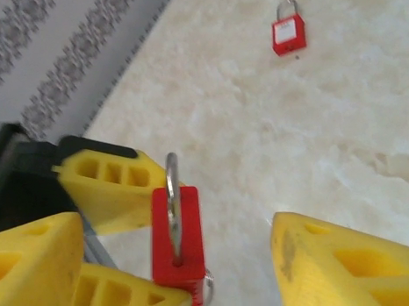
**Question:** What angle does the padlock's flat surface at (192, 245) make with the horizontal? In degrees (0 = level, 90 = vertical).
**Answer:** 41°

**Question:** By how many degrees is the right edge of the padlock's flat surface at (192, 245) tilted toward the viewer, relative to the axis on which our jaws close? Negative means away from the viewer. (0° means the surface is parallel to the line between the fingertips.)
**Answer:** -1

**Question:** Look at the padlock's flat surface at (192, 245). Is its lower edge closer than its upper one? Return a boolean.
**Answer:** true

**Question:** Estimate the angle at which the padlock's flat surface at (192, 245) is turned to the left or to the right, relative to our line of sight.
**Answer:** 3° to the right

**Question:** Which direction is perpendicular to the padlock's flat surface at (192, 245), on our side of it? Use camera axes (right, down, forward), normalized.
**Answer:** (0.08, -0.59, -0.80)

